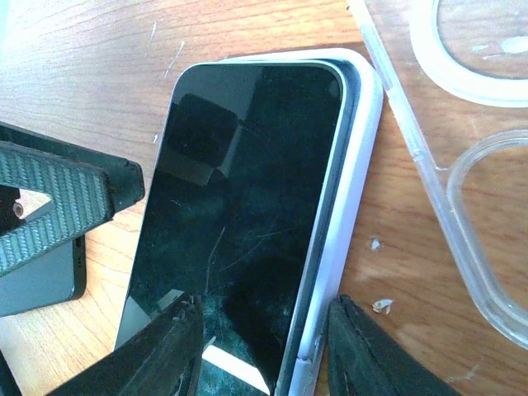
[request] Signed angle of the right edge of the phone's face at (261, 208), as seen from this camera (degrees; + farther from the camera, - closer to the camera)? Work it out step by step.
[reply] Normal (right, down, forward): [-0.54, -0.07, -0.84]
Result: -33
